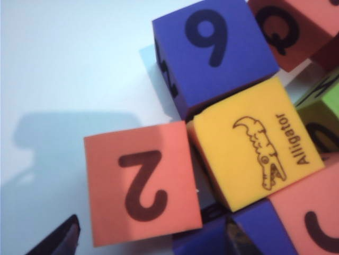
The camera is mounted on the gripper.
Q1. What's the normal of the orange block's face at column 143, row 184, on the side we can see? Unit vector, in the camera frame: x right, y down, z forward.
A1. x=-0.01, y=-0.15, z=-0.99

